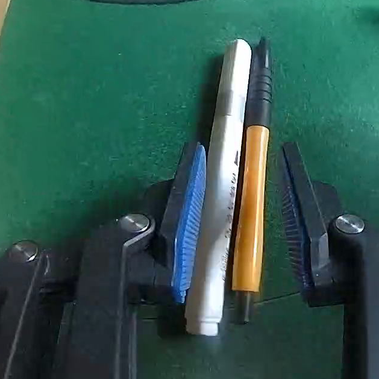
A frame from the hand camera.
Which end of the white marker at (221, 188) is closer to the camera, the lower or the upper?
lower
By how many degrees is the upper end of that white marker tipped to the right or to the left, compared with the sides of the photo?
right by 7°
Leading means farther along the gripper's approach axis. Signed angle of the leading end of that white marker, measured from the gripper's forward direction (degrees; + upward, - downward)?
37
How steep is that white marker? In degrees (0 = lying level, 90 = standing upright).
1°
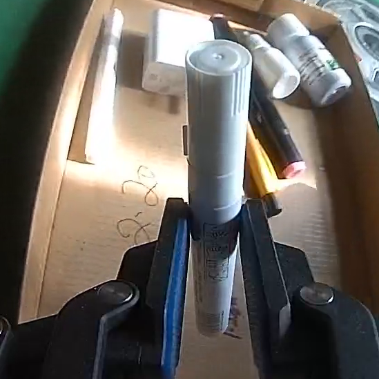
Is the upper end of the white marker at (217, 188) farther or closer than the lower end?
closer
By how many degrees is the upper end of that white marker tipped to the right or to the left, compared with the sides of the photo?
right by 1°
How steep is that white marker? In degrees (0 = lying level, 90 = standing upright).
62°
